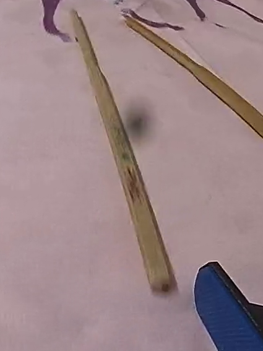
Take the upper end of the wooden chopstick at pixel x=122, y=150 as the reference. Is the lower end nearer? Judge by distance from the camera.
yes
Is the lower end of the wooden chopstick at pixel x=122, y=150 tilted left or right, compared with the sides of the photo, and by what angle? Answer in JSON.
{"direction": "right", "degrees": 18}
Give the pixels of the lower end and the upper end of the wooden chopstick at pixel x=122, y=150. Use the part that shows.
x=164, y=292 and x=72, y=11
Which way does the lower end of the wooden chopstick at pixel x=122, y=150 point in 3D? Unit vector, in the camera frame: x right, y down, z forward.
(0.24, 0.73, -0.64)
